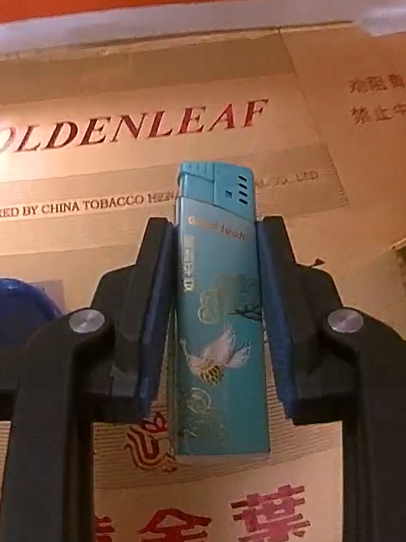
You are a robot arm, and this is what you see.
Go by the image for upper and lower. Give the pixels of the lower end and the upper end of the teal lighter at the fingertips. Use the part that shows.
column 218, row 458 and column 218, row 162
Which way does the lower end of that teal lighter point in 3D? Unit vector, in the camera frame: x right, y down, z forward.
[-0.02, 0.97, -0.25]
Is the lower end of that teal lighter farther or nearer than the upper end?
Nearer.
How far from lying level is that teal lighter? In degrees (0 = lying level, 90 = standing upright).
1°.
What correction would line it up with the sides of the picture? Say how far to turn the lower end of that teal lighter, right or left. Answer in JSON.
{"turn": "none", "degrees": 0}
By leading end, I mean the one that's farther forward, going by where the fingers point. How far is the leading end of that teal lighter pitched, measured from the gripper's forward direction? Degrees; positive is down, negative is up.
-40
